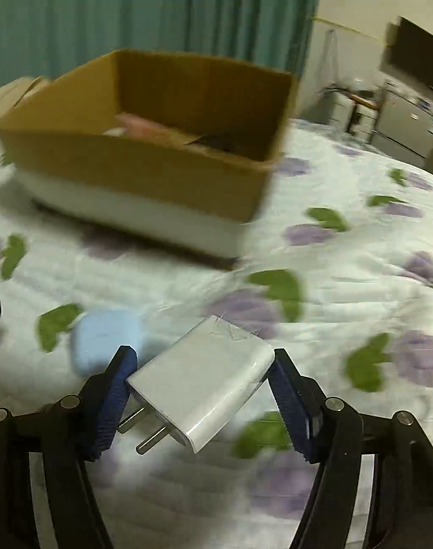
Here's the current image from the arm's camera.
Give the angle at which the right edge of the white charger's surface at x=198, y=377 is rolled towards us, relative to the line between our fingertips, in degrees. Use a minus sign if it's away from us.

1

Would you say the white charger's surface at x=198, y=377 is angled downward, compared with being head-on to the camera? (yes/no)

no

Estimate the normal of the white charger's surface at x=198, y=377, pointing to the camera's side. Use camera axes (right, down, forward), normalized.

x=0.02, y=-0.76, z=-0.65

